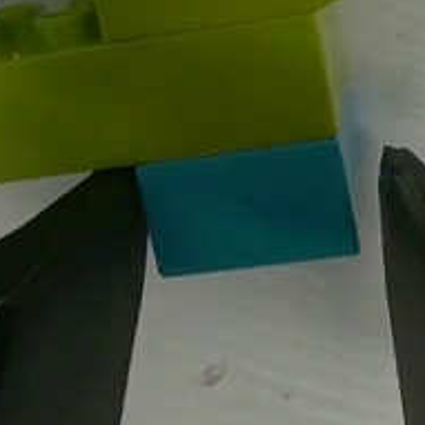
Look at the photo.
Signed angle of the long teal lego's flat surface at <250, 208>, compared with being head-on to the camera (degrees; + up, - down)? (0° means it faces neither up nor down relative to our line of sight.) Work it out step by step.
Normal (right, down, forward): x=-0.12, y=0.50, z=-0.86
Result: -30

